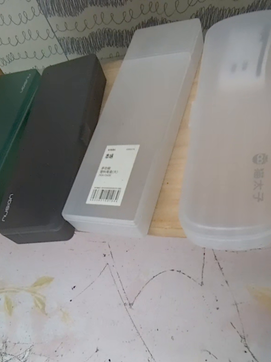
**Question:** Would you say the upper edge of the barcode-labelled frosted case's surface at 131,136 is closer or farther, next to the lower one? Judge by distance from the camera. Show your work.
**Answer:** Normal (right, down, forward): (-0.34, -0.61, -0.72)
Result: farther

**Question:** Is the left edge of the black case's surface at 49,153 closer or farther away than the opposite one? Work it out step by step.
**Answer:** Normal (right, down, forward): (-0.34, -0.60, -0.72)
Result: farther away

